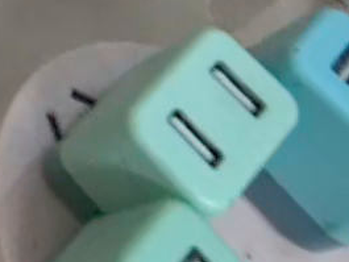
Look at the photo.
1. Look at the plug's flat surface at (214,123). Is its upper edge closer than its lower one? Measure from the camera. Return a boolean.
False
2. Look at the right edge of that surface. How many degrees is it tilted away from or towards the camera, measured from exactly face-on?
Away by 35°
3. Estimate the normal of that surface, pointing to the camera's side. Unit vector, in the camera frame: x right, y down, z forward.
(0.52, -0.27, -0.81)
